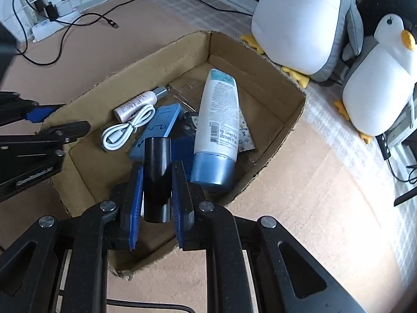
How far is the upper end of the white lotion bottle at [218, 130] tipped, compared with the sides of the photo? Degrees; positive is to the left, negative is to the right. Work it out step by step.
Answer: Ends: upper [221, 69]; lower [210, 191]
Result: -5
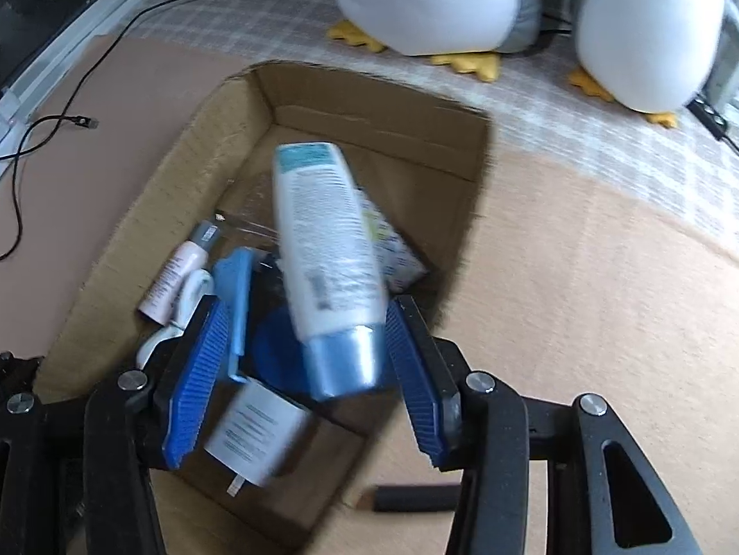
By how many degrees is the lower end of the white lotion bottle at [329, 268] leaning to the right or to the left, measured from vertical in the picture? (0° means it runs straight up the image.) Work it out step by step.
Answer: Ends: lower [356, 393]; upper [301, 141]
Result: right by 12 degrees
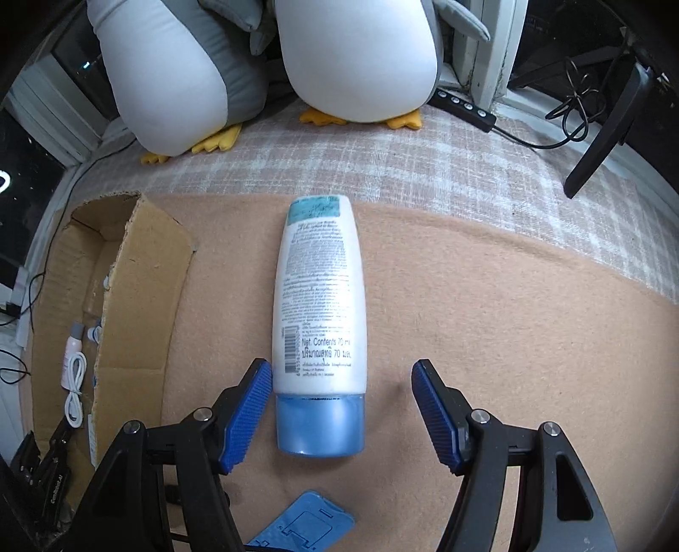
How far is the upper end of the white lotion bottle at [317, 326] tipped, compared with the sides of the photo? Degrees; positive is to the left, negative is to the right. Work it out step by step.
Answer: Ends: upper [319, 195]; lower [319, 457]
Result: 0
